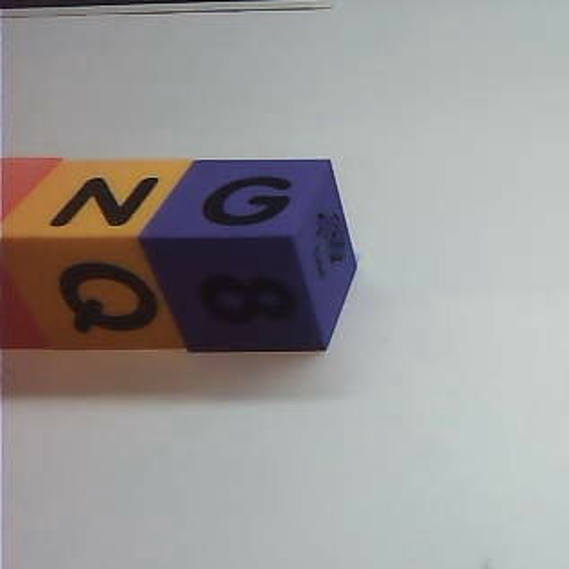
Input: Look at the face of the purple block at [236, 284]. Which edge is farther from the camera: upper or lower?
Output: Lower
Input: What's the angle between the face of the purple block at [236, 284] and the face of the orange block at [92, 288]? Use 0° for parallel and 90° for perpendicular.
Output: 2 deg
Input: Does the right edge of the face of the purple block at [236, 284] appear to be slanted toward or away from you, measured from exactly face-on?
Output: Toward
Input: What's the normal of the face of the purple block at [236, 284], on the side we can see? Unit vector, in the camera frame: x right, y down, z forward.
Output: (-0.26, 0.61, -0.75)
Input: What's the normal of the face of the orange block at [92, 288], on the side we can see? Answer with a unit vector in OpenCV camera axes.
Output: (-0.28, 0.62, -0.73)
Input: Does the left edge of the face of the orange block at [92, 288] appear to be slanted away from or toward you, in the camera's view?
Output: Away
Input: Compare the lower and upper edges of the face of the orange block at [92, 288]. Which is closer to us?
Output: Upper
